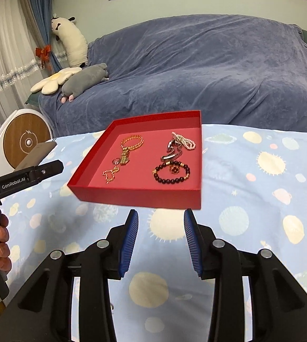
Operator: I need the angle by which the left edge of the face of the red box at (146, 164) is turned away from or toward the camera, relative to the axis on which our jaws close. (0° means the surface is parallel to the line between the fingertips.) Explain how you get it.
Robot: Normal (right, down, forward): [-0.24, -0.69, -0.68]
Line between the fingertips: [1.00, 0.00, -0.04]
Result: Away by 13°.
